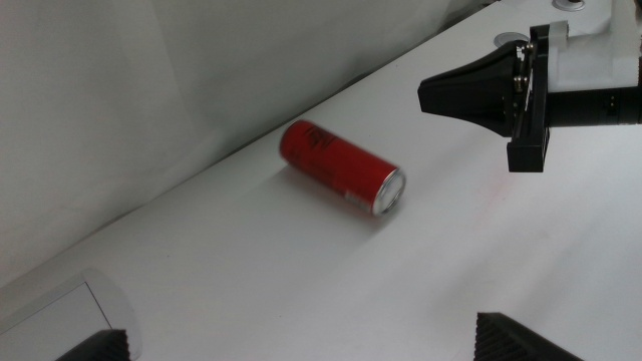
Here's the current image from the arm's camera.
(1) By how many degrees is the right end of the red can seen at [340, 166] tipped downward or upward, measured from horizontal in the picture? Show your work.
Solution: Ends: right [397, 201]; left [284, 132]
Result: Downward by 31 degrees.
